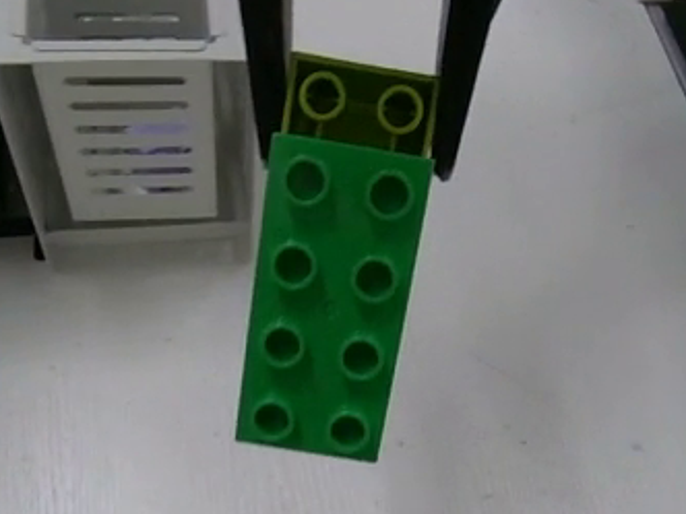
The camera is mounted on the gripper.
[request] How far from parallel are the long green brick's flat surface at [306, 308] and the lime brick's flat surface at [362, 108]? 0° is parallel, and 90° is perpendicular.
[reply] 5 degrees.
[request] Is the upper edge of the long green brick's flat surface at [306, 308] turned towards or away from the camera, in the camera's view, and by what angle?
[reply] Towards the camera by 9 degrees.
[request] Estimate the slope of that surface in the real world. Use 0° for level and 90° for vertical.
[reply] 45 degrees.
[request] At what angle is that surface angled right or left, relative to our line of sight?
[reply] Left by 3 degrees.
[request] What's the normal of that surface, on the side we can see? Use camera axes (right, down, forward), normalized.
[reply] x=-0.01, y=0.09, z=-1.00
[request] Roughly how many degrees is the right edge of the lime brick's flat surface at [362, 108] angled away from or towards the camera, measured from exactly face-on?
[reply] Away from the camera by 1 degree.
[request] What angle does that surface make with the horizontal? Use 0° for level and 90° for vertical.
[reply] 40 degrees.
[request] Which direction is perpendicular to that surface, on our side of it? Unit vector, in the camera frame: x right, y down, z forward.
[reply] x=0.00, y=-0.01, z=-1.00
